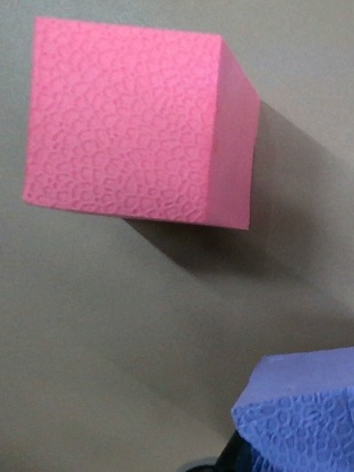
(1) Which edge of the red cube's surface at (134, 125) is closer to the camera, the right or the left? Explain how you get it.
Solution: Normal (right, down, forward): (-0.39, -0.05, -0.92)
Result: right
